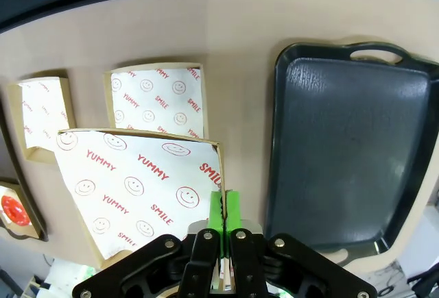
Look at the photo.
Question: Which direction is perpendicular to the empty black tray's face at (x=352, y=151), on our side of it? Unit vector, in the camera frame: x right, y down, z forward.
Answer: x=-0.05, y=0.45, z=-0.89

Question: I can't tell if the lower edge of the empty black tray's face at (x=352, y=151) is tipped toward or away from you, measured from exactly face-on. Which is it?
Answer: Away.

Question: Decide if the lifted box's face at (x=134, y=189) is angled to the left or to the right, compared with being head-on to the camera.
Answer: Left.

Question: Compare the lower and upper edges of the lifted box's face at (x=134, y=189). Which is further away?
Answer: Lower.

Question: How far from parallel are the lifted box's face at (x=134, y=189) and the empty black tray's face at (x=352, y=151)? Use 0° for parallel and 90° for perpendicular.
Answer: 5°.

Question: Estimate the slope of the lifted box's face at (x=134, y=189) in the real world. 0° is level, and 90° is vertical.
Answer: 5°.

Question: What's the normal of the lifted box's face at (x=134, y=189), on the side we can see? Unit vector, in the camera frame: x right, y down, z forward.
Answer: x=-0.08, y=0.39, z=-0.92

